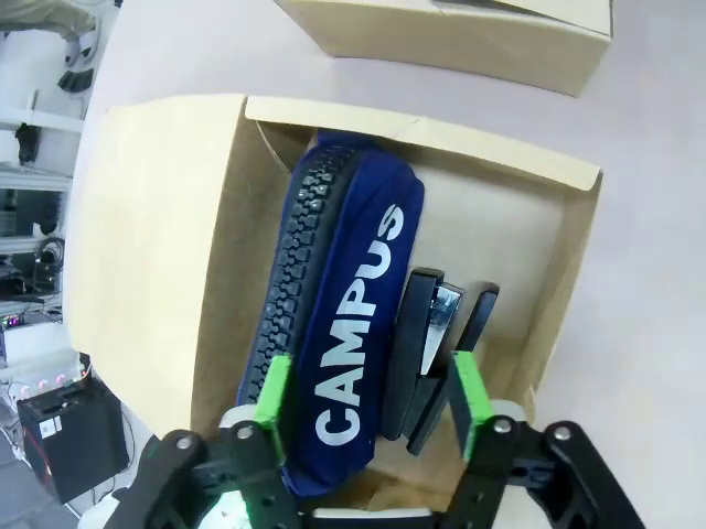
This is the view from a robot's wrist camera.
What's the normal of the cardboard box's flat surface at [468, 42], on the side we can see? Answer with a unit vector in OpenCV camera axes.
(-0.19, 0.97, 0.17)
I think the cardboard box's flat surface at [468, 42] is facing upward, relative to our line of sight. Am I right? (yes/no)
no
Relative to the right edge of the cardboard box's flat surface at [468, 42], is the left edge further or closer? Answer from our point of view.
further
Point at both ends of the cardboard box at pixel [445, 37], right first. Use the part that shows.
[608, 69] and [279, 33]
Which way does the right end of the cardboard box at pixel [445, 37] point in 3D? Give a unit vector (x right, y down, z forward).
(0.91, 0.24, -0.33)
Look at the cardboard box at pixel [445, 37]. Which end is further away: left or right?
the left end
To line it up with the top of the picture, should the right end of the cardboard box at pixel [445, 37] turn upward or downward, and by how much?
turn it 6° upward
